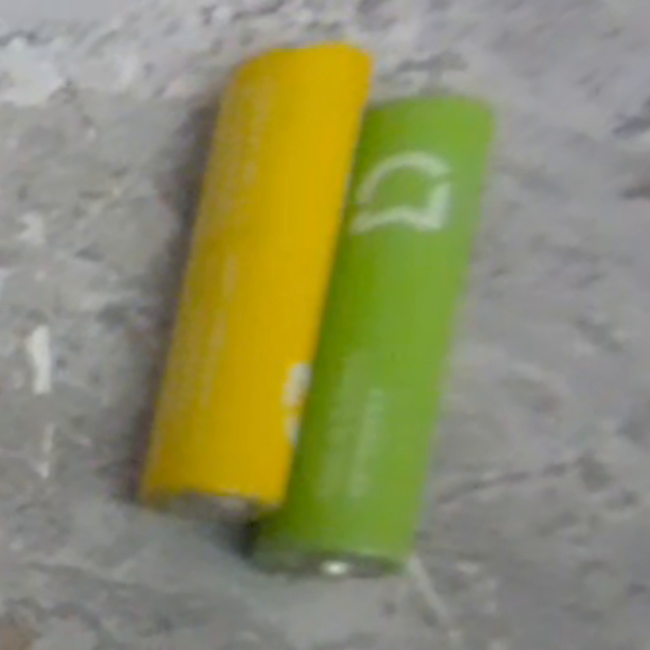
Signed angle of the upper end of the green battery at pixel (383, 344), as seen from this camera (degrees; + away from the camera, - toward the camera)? 21
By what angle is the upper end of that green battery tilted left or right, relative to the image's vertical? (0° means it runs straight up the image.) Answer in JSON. {"direction": "right", "degrees": 11}
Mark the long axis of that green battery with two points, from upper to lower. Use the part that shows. (433, 96) and (337, 576)
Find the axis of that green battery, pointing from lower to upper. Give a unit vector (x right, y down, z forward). x=0.08, y=-0.93, z=0.36
